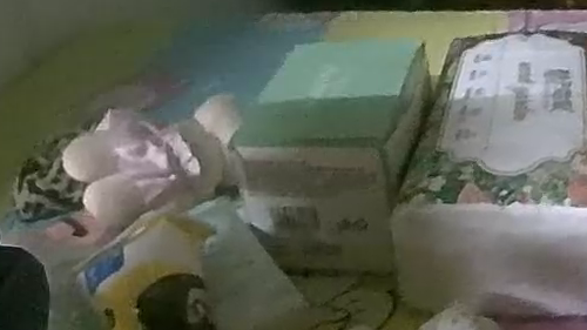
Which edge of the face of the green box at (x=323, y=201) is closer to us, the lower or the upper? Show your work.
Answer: Normal (right, down, forward): (-0.31, 0.52, -0.79)
Result: upper
